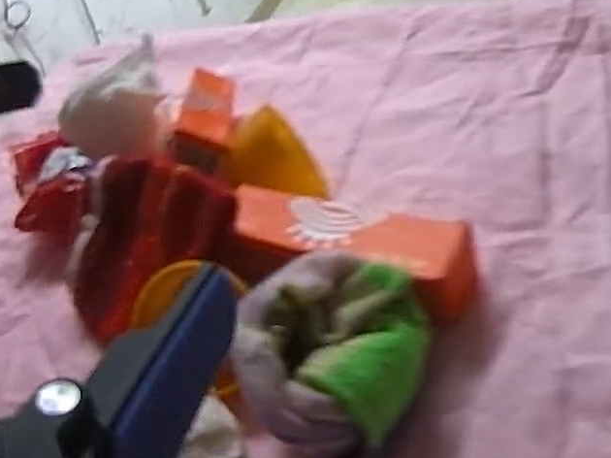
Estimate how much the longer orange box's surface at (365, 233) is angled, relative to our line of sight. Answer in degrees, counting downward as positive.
-45
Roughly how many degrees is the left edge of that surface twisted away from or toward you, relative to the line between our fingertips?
11 degrees away
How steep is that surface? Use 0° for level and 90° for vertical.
1 degree
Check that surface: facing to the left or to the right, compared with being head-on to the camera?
left
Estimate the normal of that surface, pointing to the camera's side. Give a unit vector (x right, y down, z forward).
x=-0.33, y=-0.69, z=-0.65
